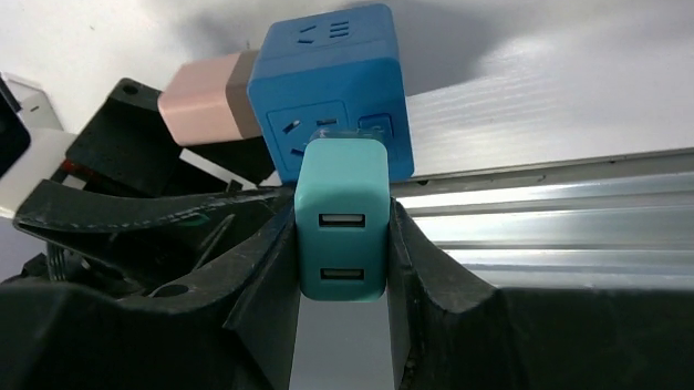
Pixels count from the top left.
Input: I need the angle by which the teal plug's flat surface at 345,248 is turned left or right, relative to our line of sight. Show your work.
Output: Normal (right, down, forward): x=-0.03, y=0.47, z=-0.88
Result: left by 2 degrees
